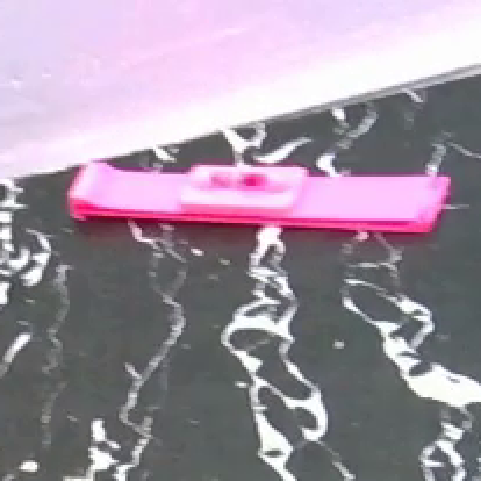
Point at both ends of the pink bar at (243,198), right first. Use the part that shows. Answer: (443,205) and (68,191)
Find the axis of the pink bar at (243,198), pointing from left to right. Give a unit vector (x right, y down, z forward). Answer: x=0.97, y=0.13, z=-0.22
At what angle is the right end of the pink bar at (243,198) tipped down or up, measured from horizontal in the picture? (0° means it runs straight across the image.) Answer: 2° down
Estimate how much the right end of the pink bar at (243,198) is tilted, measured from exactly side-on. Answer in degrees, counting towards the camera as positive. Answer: 13
